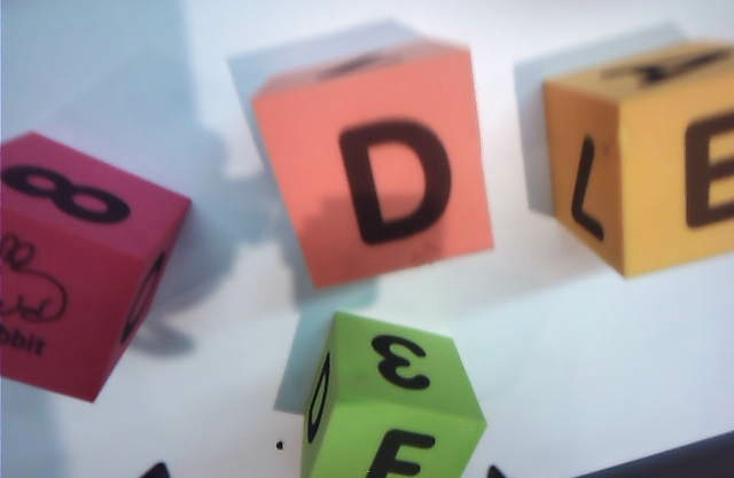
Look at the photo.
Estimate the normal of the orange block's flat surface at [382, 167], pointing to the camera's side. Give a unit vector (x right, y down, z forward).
x=0.07, y=0.38, z=-0.92
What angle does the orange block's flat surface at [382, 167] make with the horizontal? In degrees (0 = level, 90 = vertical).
0 degrees
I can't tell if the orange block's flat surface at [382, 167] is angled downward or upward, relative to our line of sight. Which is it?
Down
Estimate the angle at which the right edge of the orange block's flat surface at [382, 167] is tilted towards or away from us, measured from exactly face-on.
6 degrees away
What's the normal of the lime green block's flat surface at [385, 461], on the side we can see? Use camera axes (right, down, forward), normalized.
x=0.07, y=0.38, z=-0.92
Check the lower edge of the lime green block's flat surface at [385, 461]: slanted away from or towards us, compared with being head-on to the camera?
Away
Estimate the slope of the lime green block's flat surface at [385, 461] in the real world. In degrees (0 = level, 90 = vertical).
0 degrees
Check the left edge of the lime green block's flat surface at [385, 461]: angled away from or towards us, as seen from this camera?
Towards
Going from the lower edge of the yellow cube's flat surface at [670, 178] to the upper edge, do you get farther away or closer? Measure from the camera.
Closer
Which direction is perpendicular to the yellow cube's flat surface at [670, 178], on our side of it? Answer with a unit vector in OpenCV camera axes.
x=0.07, y=0.39, z=-0.92
